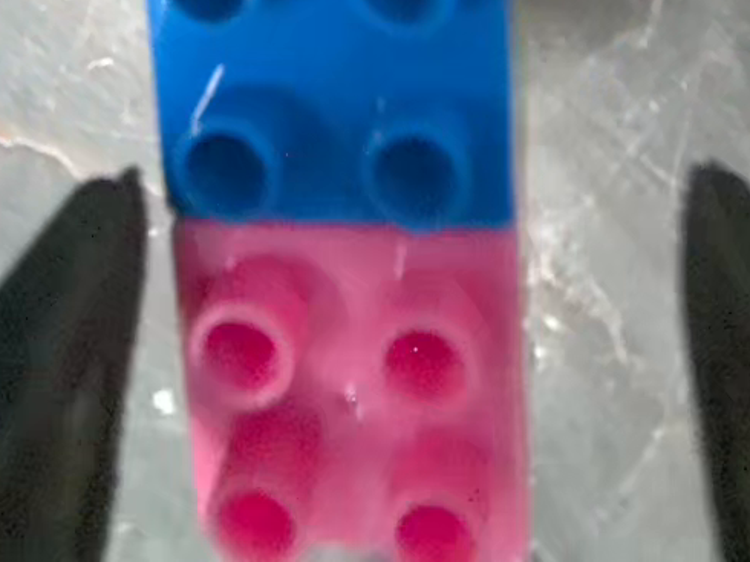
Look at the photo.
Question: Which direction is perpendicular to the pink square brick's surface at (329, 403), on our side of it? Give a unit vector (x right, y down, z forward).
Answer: [-0.14, 0.59, -0.80]

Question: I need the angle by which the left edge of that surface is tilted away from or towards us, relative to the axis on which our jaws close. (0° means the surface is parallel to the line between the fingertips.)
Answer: 6° away

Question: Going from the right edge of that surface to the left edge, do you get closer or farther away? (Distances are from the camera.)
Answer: Farther away

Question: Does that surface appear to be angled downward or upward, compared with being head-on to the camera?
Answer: Down

